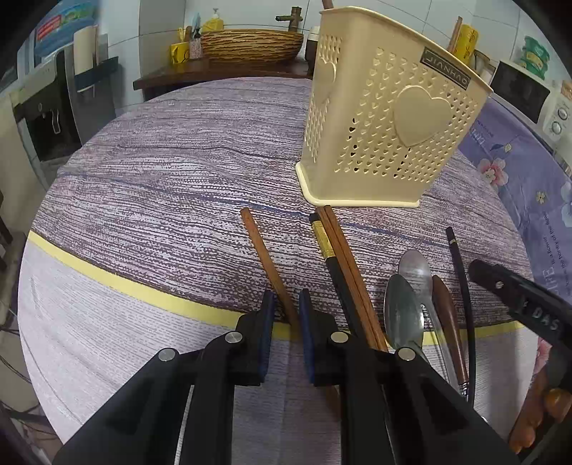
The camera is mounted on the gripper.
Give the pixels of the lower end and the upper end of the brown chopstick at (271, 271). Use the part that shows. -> (301, 332) and (242, 208)
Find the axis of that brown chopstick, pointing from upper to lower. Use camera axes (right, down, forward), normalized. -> [0.42, 0.76, -0.50]
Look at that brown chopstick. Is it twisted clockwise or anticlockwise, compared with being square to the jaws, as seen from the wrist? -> anticlockwise
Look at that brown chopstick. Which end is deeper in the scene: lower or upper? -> upper
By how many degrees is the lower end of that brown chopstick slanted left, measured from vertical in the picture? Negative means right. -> -25
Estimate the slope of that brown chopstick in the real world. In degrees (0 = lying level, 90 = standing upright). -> 1 degree
